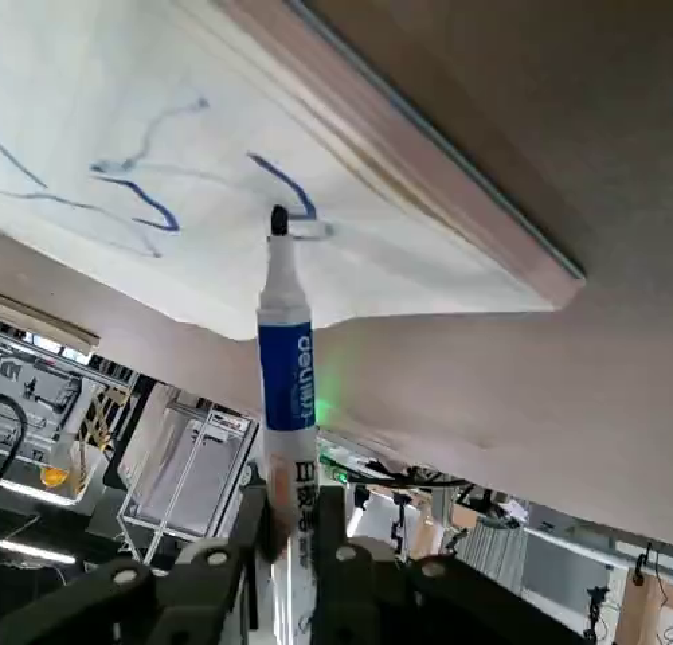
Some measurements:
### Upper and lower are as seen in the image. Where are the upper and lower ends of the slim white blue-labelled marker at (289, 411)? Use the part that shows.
(279, 206) and (301, 644)

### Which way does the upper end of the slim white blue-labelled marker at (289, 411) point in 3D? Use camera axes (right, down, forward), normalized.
[-0.03, -0.99, -0.16]

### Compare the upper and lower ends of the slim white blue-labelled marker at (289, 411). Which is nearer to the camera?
Upper.

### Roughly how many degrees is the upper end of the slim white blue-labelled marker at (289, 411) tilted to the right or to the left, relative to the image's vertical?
3° left.

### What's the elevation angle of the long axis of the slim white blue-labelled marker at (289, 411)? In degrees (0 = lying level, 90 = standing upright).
56°.

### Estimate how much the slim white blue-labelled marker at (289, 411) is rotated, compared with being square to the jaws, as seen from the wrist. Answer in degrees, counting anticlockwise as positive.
2

